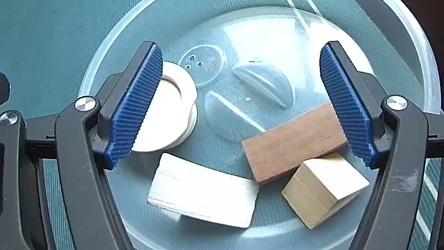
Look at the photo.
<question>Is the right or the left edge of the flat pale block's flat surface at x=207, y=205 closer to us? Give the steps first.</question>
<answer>Normal (right, down, forward): [0.45, -0.22, -0.86]
Result: left</answer>
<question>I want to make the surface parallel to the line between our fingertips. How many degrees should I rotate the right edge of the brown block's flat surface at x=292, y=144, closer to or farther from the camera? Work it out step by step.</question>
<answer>Normal (right, down, forward): [-0.29, -0.34, -0.89]
Line between the fingertips: [1.00, 0.02, -0.06]
Result: turn it 14 degrees farther from the camera</answer>
